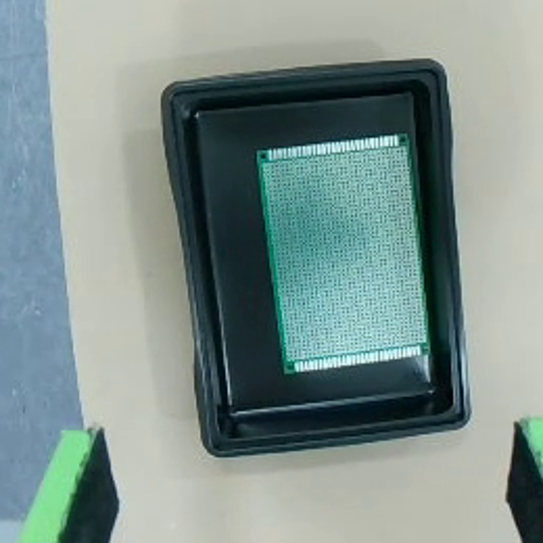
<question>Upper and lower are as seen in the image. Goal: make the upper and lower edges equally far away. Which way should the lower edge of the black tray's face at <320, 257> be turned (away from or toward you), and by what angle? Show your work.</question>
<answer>Normal (right, down, forward): (0.02, 0.17, -0.98)
Result: Turn it 9 deg toward me</answer>
